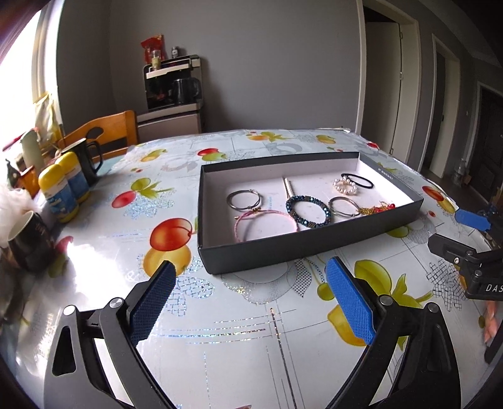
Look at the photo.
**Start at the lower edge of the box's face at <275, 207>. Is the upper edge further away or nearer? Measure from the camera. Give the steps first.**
Normal (right, down, forward): [-0.04, -0.80, -0.59]
Result: Further away

